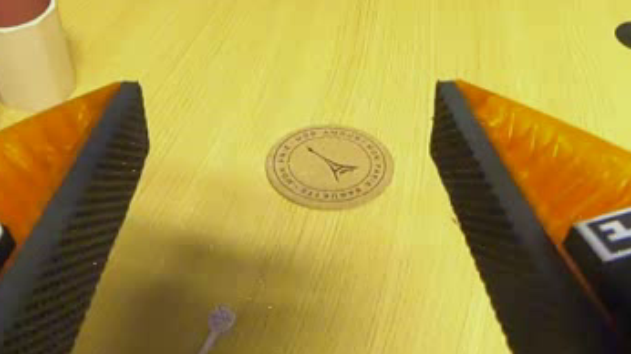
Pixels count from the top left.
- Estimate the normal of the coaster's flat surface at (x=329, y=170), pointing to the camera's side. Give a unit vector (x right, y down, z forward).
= (0.07, -0.52, -0.85)
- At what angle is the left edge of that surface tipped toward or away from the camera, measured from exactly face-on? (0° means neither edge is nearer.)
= Toward the camera by 6 deg
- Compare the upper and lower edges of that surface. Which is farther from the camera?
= The upper edge
